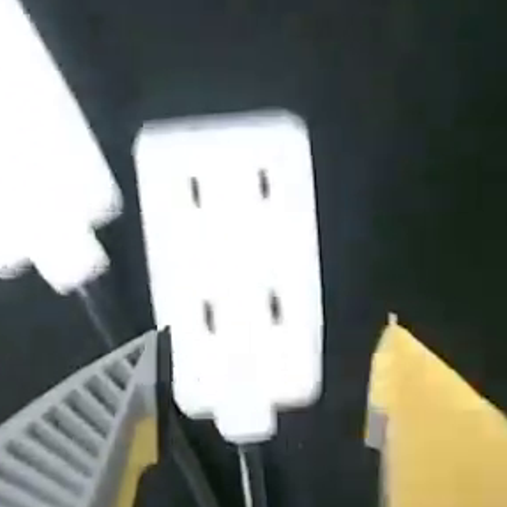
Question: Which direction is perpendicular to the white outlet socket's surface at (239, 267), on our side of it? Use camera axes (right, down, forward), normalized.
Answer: x=0.15, y=0.13, z=-0.98

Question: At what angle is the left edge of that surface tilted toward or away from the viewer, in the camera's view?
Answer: 8° toward

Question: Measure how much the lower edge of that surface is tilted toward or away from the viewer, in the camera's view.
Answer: 9° away

